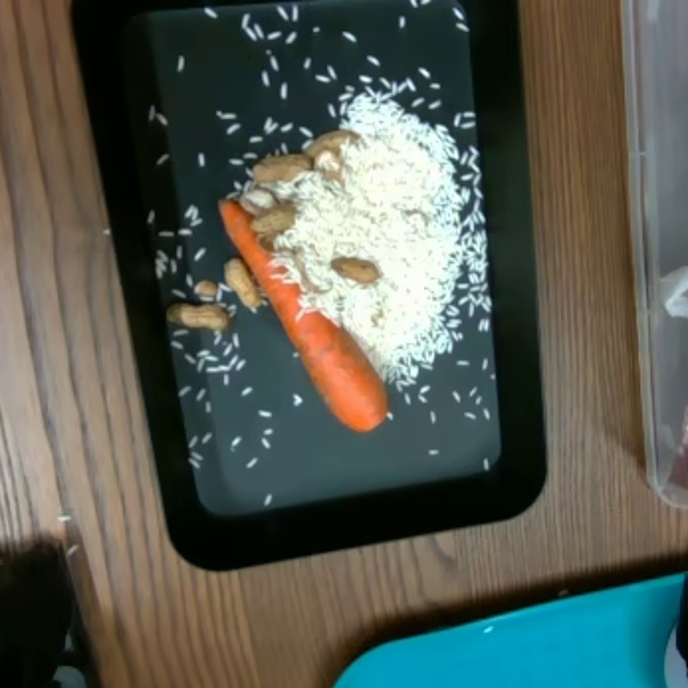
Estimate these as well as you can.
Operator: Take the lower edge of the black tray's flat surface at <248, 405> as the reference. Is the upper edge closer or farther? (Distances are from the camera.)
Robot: closer
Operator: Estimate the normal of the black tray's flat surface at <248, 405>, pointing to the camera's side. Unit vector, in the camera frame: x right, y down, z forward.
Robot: [0.12, 0.17, -0.98]
